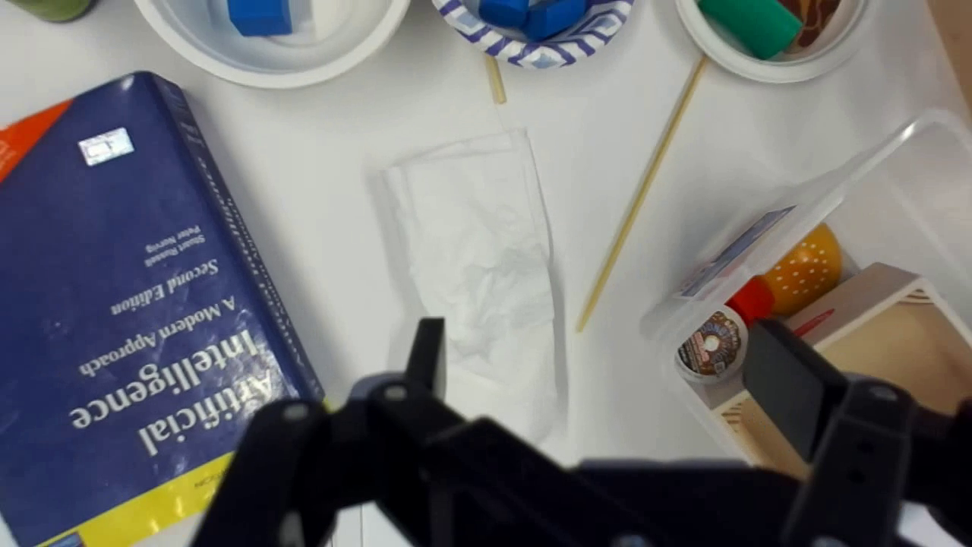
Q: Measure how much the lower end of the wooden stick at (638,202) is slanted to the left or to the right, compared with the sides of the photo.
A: 25° left.
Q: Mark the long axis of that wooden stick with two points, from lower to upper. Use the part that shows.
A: (578,332) and (705,55)
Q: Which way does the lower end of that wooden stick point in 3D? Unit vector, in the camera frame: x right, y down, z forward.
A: [-0.41, 0.91, 0.05]
